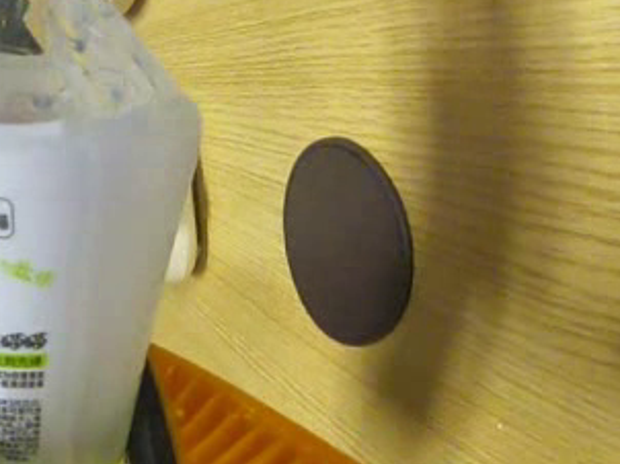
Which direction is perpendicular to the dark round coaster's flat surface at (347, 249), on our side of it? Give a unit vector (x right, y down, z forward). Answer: [-0.84, 0.14, -0.53]
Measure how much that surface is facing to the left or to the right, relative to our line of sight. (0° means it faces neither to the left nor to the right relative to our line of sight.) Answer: 55 degrees to the left
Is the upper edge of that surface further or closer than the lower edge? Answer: Closer
